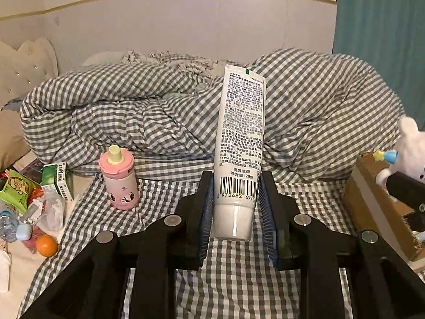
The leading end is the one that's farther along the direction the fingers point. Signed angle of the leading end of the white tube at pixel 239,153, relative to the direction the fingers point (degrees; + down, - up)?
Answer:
-44
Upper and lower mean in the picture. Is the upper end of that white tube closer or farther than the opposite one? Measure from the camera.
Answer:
Farther
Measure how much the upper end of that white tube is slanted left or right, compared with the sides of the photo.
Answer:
Right by 5 degrees
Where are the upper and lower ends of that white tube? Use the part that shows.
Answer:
246,66 and 231,239
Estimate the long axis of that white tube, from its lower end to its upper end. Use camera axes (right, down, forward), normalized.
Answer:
x=0.13, y=-0.93, z=0.34
